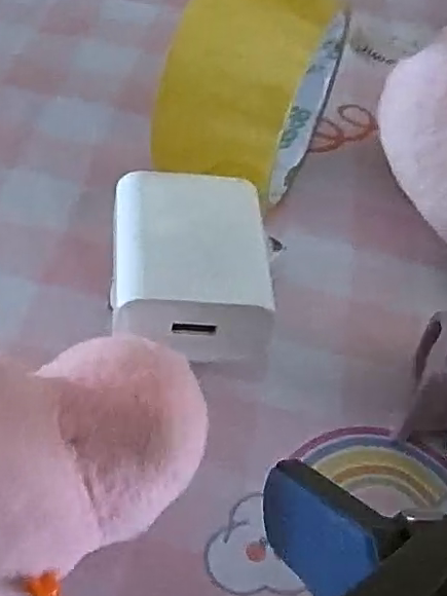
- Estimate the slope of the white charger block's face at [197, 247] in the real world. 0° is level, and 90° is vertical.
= 5 degrees.
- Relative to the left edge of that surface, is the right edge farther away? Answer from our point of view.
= Yes.
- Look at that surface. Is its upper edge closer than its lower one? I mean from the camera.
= No.
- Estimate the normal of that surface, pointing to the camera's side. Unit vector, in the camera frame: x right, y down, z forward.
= x=0.19, y=-0.59, z=-0.79
